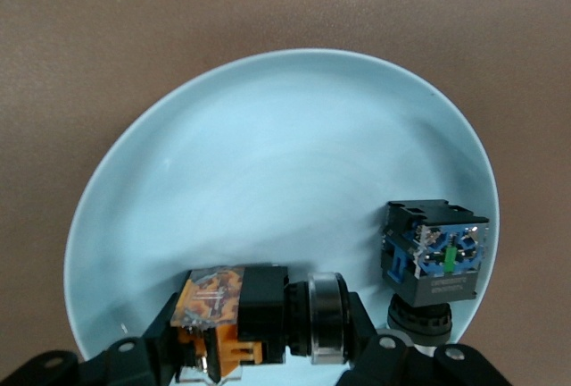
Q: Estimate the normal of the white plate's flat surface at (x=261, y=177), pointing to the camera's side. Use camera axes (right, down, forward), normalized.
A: [0.22, 0.34, -0.92]
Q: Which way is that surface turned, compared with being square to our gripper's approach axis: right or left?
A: Right.
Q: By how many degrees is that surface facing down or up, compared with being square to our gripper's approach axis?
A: Down by 13 degrees.
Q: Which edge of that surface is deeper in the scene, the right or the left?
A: Right.
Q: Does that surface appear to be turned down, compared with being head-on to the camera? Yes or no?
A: Yes.
